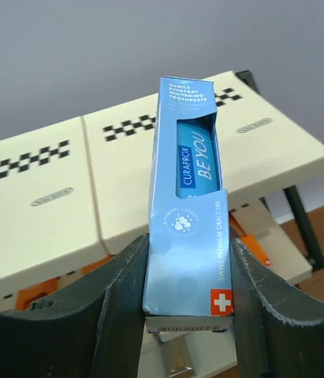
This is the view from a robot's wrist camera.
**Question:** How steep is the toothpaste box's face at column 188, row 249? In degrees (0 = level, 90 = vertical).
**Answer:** 19°

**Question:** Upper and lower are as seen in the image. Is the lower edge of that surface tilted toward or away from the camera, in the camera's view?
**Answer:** Toward the camera

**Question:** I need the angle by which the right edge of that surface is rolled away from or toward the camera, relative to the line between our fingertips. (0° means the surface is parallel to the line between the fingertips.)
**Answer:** 7° away from the camera

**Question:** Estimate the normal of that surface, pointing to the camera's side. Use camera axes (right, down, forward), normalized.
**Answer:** [0.02, -0.58, -0.81]

